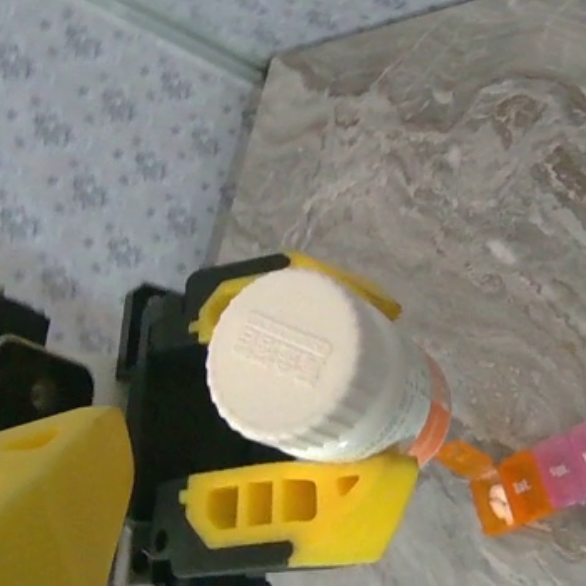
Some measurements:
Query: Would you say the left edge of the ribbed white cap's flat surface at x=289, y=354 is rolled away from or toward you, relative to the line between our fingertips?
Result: away
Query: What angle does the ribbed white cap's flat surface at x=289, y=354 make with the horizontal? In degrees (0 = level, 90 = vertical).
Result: 27 degrees
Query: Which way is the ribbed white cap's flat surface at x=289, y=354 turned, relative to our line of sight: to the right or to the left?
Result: left
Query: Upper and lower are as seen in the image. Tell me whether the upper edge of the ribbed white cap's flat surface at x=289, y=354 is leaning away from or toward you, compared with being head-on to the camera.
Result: away
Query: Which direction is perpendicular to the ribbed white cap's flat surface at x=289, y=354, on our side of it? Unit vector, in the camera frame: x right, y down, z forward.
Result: (-0.41, -0.31, -0.86)
